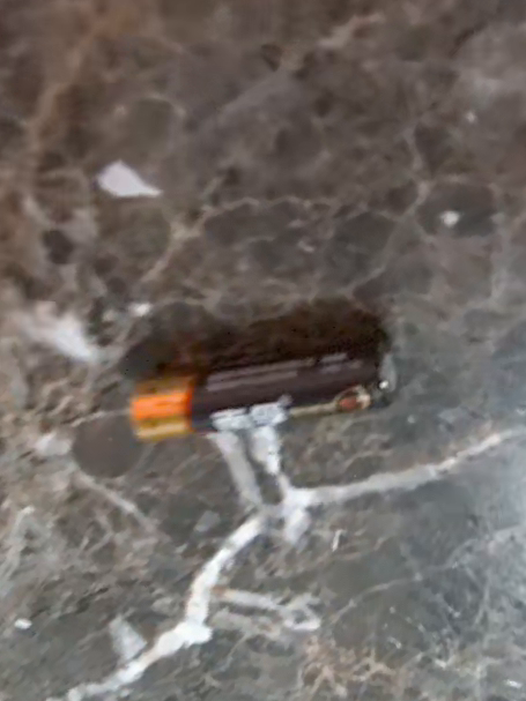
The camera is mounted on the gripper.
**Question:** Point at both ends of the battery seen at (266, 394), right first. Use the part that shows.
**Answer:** (394, 373) and (130, 417)

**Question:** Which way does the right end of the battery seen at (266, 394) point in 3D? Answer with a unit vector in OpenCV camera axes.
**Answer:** x=0.88, y=-0.15, z=-0.44

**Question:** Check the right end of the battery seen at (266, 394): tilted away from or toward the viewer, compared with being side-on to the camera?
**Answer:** toward

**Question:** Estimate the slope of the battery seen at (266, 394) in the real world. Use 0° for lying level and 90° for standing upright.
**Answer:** 0 degrees

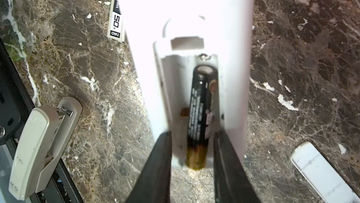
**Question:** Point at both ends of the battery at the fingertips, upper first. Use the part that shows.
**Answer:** (205, 64) and (195, 169)

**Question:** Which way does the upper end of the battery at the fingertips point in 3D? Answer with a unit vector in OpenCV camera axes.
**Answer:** x=0.07, y=-0.86, z=-0.50

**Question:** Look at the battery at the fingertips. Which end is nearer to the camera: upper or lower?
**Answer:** upper

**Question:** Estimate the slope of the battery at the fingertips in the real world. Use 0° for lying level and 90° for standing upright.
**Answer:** 18 degrees

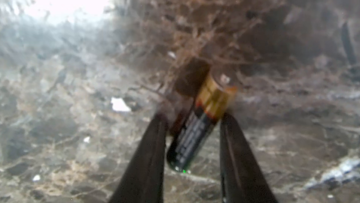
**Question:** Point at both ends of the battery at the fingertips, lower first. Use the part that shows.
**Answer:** (172, 167) and (230, 72)

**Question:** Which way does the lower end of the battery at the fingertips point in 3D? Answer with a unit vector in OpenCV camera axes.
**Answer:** x=-0.41, y=0.65, z=0.64

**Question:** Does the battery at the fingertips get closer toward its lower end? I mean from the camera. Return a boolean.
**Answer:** false

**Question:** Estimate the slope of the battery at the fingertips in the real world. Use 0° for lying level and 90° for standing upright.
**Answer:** 6 degrees

